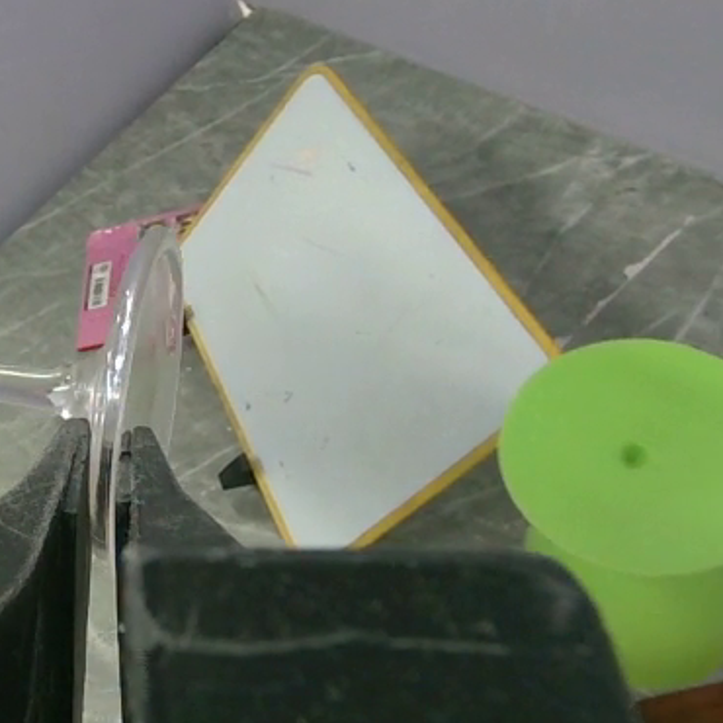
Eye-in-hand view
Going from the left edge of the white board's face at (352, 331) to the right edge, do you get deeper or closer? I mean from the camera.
Closer
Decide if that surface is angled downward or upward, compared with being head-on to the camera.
Upward
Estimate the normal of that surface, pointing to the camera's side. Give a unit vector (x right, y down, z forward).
(-0.62, -0.12, -0.77)
